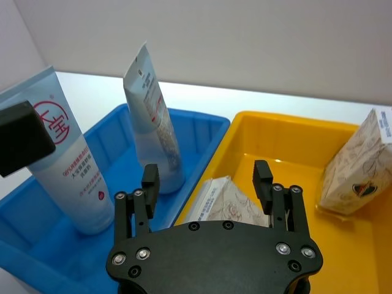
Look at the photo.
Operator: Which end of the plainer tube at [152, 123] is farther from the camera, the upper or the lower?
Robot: the lower end
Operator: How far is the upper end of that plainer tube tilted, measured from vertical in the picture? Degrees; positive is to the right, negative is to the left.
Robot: -18
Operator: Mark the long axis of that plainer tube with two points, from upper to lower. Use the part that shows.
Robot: [128, 48] and [174, 191]
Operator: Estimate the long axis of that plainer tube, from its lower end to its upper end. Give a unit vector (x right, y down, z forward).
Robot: [-0.13, -0.71, -0.69]
